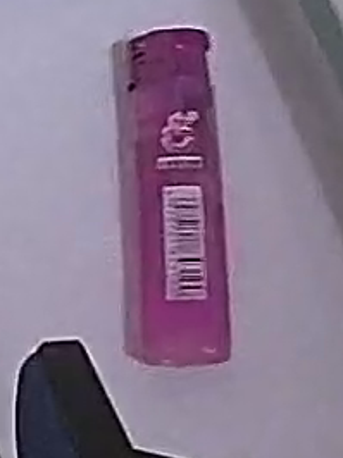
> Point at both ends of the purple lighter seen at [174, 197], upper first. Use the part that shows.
[162, 29] and [181, 364]
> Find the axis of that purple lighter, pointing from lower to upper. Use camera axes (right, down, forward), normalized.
[-0.05, -0.93, 0.37]
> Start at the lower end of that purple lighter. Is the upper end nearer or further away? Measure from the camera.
further away
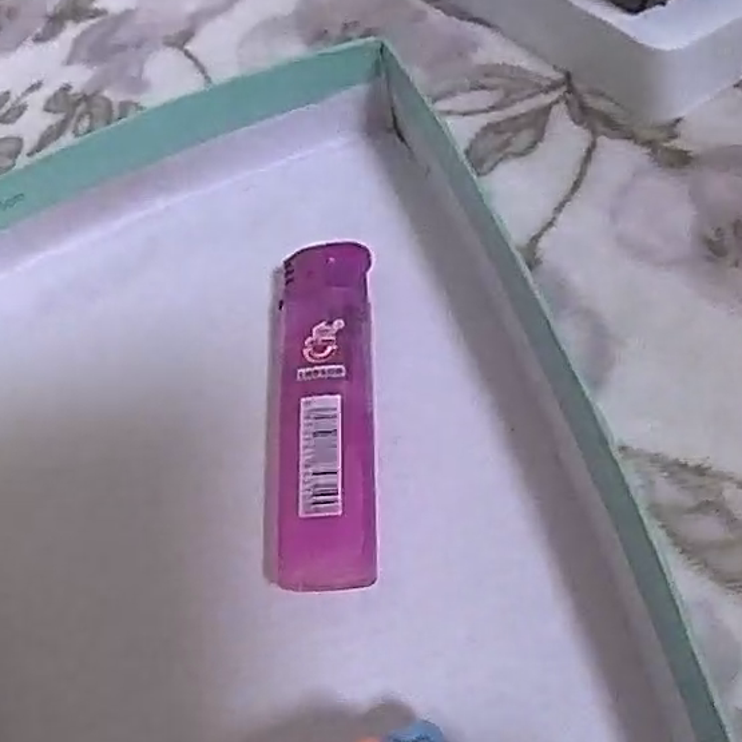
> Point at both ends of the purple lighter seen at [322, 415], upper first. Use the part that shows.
[322, 242] and [323, 590]
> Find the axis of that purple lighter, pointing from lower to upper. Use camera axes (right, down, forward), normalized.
[-0.03, -0.85, 0.53]
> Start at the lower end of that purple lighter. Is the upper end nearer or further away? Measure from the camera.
further away
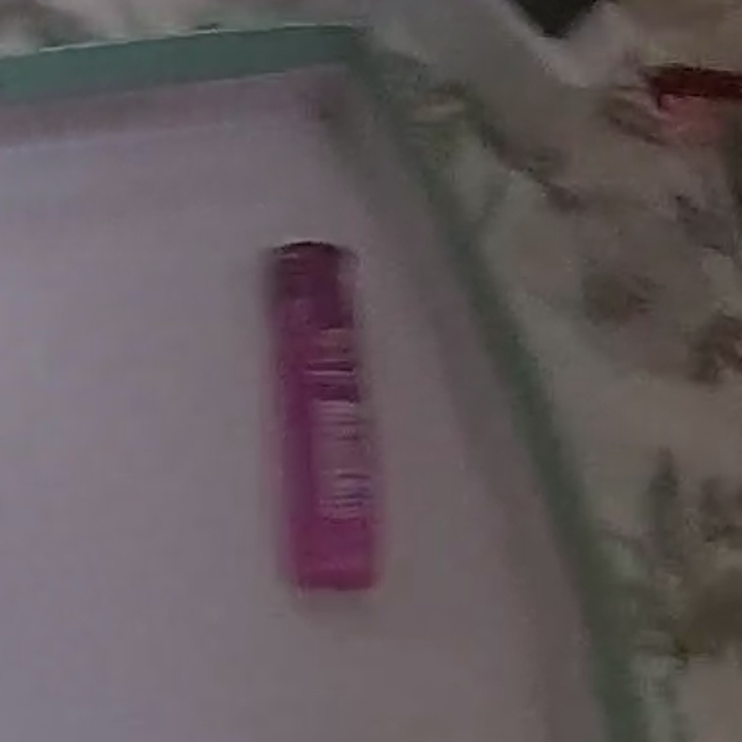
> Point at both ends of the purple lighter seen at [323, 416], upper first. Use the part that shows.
[300, 240] and [334, 592]
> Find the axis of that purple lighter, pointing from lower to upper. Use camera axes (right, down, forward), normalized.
[-0.13, -0.87, 0.48]
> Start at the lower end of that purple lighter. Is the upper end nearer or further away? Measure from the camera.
further away
